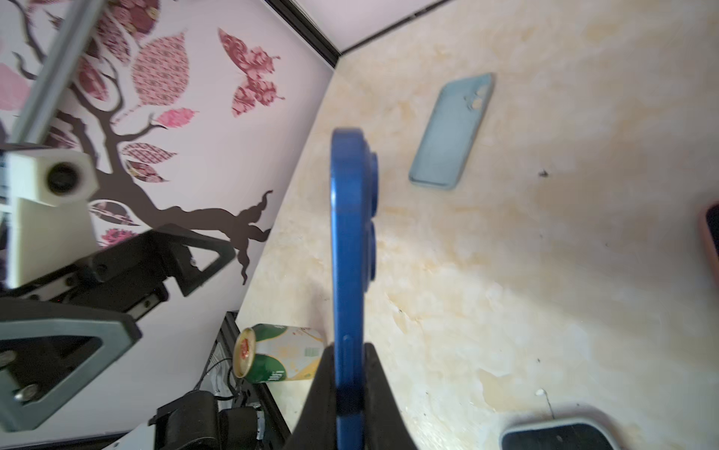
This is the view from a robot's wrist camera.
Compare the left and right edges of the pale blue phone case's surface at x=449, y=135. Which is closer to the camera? right
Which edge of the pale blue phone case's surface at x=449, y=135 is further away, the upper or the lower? upper
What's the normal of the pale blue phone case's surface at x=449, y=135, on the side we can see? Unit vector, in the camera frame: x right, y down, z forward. [-0.68, -0.31, -0.66]
